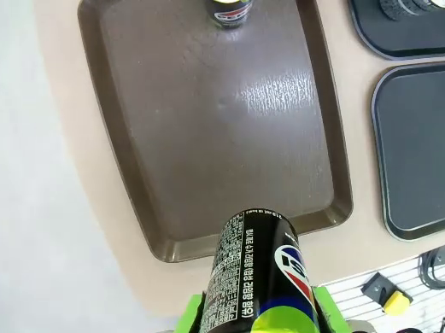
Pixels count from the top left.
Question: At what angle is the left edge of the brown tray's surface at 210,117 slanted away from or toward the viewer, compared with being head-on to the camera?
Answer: away by 5 degrees

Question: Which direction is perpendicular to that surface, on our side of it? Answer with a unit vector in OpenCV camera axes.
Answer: [-0.05, 0.25, -0.97]

